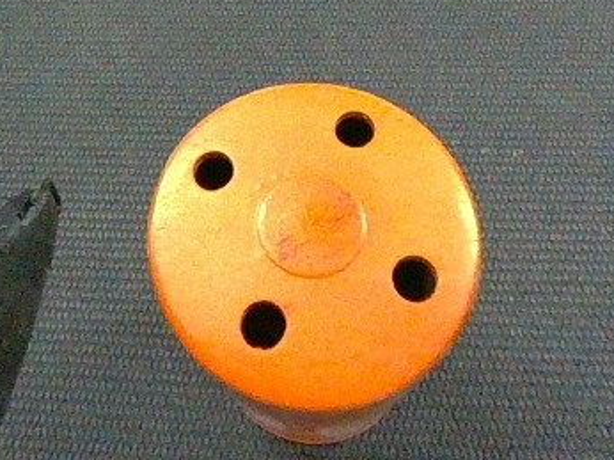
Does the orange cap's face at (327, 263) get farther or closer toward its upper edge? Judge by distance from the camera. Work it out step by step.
Normal (right, down, forward): [0.02, -0.34, -0.94]
Result: Farther
